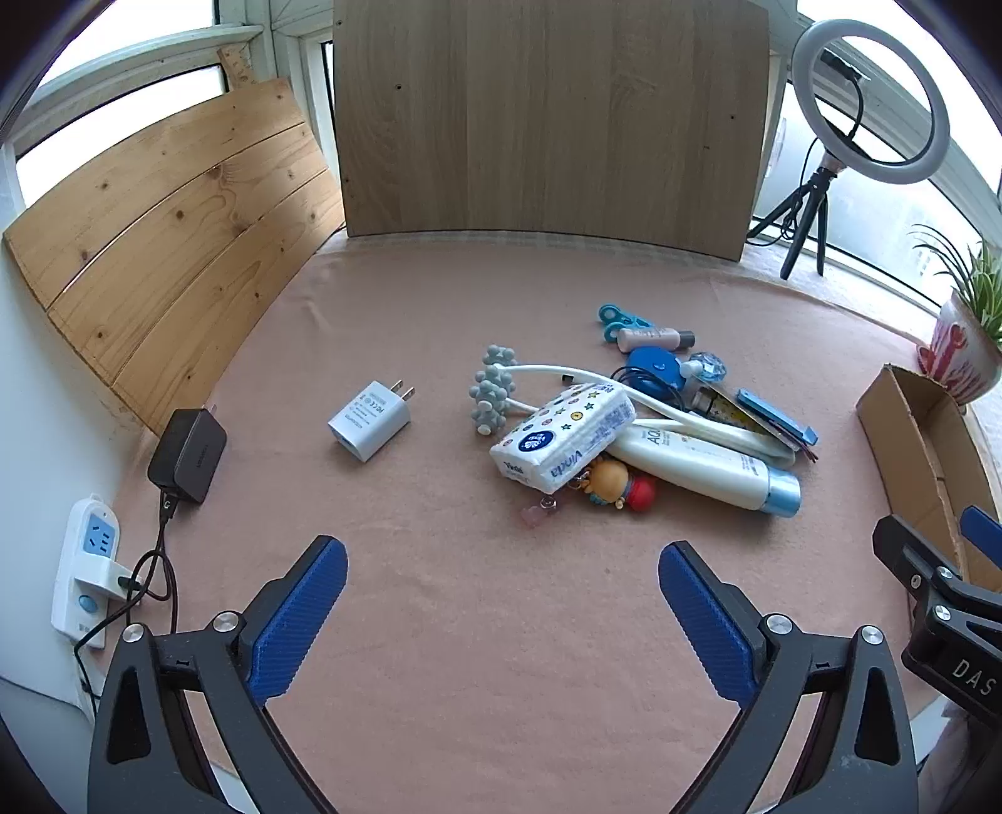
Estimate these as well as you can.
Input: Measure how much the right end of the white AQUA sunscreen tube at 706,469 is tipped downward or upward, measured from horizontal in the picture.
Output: 19° downward
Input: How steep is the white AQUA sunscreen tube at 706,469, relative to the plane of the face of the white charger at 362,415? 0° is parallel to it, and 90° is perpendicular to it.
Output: 4°
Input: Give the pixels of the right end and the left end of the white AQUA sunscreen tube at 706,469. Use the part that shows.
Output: 800,503 and 611,437
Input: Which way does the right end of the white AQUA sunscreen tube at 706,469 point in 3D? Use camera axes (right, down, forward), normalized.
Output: (0.91, 0.29, -0.30)
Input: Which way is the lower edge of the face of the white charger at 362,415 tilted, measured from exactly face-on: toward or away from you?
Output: toward me
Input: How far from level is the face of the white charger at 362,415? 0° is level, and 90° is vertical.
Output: 2°
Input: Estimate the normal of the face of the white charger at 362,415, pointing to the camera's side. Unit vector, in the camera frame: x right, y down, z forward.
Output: (0.01, -0.61, -0.79)
